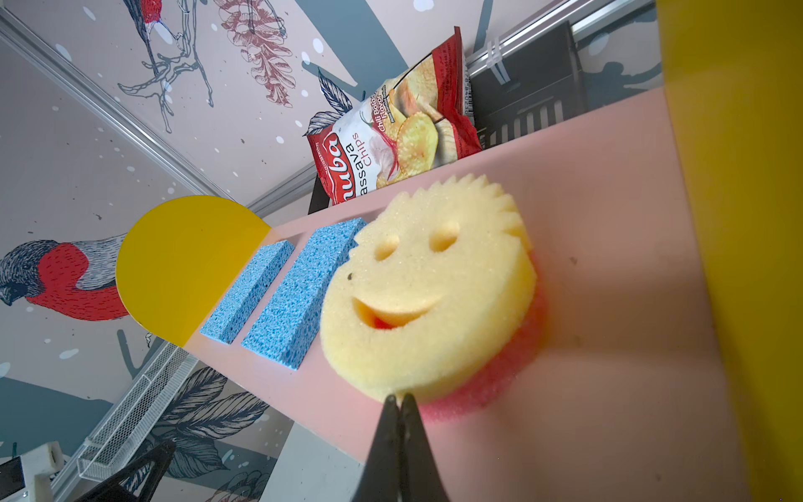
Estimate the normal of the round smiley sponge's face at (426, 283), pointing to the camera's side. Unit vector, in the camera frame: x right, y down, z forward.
(-0.52, -0.63, -0.57)
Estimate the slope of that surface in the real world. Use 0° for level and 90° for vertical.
4°
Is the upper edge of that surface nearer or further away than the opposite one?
Further away
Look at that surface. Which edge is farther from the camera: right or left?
Left
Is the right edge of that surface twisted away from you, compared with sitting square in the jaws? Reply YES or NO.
NO
